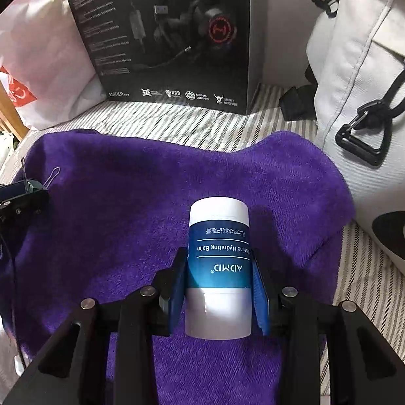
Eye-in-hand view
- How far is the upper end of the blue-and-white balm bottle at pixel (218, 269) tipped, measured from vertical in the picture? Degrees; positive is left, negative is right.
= 2
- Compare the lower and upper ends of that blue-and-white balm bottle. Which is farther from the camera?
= upper
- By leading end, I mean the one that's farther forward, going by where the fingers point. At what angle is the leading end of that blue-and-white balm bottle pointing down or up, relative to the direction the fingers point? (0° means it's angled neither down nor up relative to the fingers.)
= 47 degrees up
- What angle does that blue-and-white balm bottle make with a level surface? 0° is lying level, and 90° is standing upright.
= 0 degrees
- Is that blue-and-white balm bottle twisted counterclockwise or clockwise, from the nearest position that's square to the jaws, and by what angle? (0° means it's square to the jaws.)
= 2 degrees counterclockwise
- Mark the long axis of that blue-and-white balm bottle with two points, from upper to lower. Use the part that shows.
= (216, 197) and (221, 340)
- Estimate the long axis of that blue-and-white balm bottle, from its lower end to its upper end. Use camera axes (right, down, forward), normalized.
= (0.01, -0.88, 0.48)
